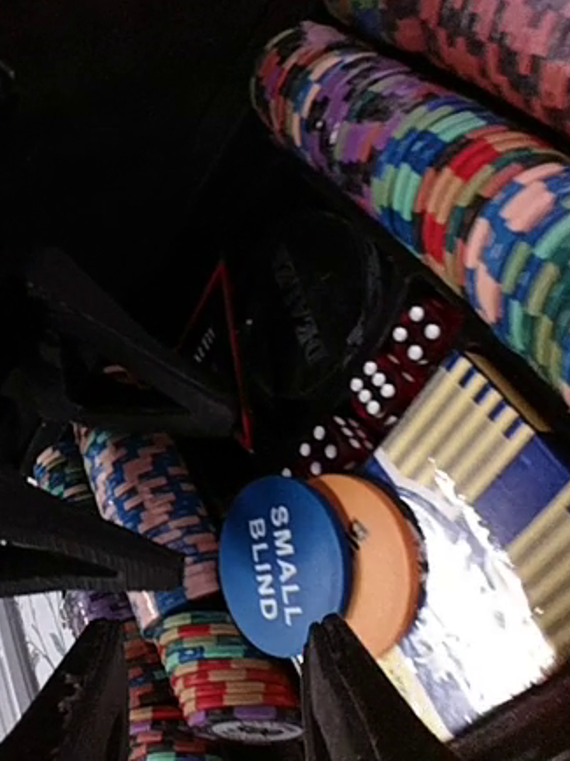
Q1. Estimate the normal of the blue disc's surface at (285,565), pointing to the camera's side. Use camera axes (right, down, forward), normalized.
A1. [-0.73, -0.09, -0.68]

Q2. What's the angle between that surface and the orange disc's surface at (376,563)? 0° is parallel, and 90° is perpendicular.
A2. 3°

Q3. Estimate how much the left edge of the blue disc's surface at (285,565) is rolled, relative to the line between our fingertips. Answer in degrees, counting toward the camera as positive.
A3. -54

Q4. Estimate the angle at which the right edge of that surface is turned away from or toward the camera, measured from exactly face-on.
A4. Toward the camera by 47°

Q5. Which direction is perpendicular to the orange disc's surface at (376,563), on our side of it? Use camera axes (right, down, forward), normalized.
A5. [-0.70, -0.09, -0.71]

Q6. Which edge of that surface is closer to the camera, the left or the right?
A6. The right edge

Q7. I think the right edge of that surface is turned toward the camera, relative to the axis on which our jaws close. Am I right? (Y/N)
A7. Y

